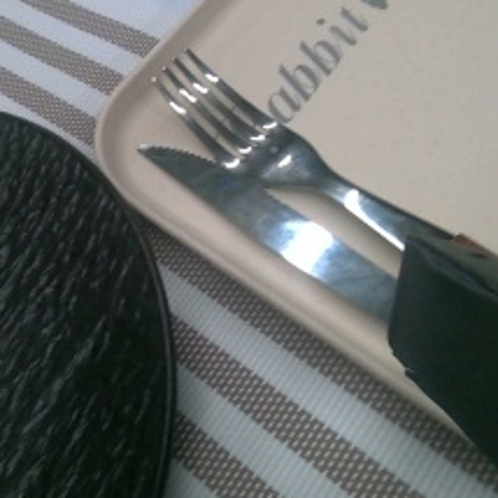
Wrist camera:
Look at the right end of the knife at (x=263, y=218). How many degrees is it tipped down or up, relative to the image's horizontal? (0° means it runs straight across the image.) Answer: down by 33°
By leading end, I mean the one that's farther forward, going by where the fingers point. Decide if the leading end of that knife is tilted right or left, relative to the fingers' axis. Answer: left
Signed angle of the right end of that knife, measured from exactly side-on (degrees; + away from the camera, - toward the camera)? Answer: -14
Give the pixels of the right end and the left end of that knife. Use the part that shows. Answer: (x=397, y=307) and (x=145, y=140)
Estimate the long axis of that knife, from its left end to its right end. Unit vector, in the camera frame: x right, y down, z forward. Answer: [0.79, 0.57, -0.21]
